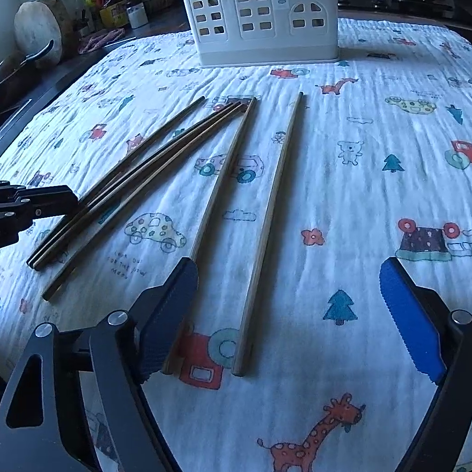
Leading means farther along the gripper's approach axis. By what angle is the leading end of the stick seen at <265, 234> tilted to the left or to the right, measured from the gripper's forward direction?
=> right by 10 degrees
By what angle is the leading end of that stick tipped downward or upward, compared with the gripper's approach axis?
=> up by 33 degrees
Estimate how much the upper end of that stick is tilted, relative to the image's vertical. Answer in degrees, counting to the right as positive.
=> 13
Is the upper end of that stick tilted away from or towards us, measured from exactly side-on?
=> away
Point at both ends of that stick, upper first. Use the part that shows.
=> <298, 91> and <234, 375>
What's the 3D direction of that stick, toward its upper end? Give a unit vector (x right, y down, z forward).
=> [0.25, -0.83, 0.49]
